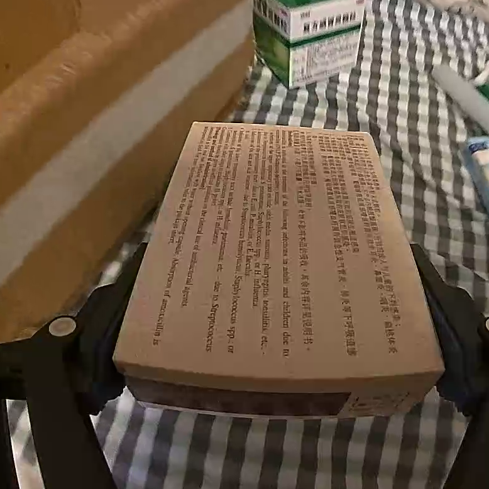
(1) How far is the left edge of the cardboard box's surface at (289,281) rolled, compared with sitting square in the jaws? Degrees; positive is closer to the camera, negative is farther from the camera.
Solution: 1
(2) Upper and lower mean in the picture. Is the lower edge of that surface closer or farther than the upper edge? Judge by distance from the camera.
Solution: Closer
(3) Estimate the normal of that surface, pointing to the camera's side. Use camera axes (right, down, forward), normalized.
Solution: (-0.03, -0.67, -0.74)
